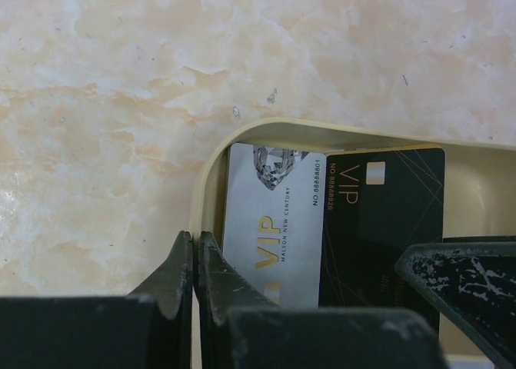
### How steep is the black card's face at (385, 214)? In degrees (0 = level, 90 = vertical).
34 deg.

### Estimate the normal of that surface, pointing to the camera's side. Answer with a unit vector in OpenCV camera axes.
x=-0.30, y=-0.06, z=-0.95

